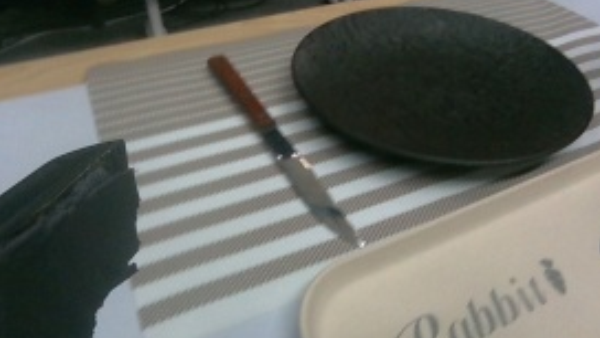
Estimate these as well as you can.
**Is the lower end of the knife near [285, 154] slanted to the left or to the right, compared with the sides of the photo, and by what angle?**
right by 36°

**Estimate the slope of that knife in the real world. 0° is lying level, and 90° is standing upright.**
5°

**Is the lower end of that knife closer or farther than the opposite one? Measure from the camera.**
closer

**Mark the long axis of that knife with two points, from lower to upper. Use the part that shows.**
[355, 251] and [215, 55]

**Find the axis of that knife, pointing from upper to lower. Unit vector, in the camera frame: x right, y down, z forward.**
x=0.46, y=0.64, z=-0.61

